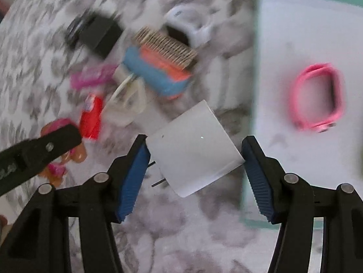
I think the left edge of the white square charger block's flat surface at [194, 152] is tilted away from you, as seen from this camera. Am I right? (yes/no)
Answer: Yes
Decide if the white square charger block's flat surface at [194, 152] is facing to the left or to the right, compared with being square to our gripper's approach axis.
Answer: Left
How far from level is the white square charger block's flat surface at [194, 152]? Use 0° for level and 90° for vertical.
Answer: 10 deg
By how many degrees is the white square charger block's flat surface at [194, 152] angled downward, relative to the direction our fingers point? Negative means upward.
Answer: -27
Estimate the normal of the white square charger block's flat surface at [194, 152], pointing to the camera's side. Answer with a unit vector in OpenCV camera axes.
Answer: [-0.21, 0.04, -0.98]
